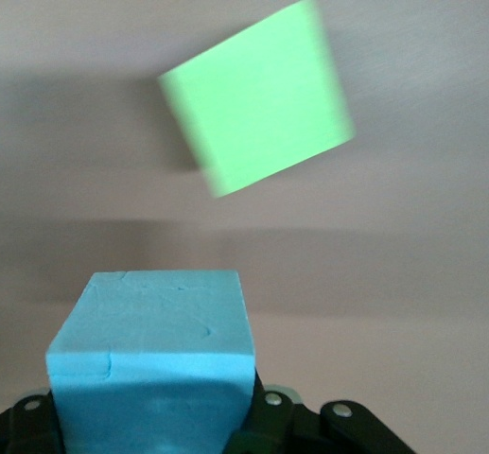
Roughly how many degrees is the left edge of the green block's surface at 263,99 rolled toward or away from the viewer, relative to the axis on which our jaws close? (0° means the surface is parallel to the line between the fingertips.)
4° away from the viewer
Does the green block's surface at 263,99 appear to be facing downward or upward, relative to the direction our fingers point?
downward
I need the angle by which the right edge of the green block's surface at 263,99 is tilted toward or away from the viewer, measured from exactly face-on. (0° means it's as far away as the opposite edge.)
8° away from the viewer
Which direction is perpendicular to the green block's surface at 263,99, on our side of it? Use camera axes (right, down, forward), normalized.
(0.08, 0.36, -0.93)
